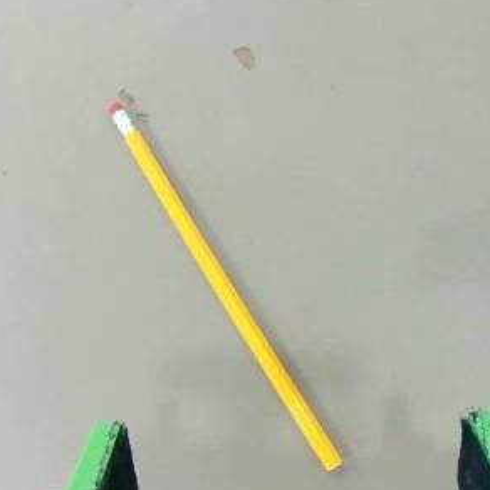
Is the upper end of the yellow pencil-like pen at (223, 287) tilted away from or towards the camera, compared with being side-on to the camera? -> away from the camera
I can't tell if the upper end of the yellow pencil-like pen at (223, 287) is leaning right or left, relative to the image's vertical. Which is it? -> left
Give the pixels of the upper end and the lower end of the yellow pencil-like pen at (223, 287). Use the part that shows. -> (113, 103) and (337, 468)
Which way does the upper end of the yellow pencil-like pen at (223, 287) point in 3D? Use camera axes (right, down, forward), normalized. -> [-0.52, -0.82, 0.22]
